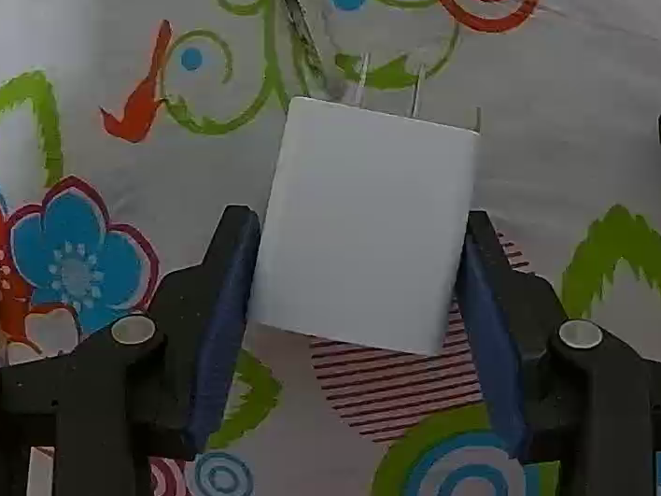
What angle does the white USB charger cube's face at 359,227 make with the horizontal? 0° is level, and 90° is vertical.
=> 4°
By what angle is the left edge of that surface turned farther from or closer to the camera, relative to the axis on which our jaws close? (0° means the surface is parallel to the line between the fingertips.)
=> 0°
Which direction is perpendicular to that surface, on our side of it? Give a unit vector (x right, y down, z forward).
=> (-0.02, 0.03, -1.00)
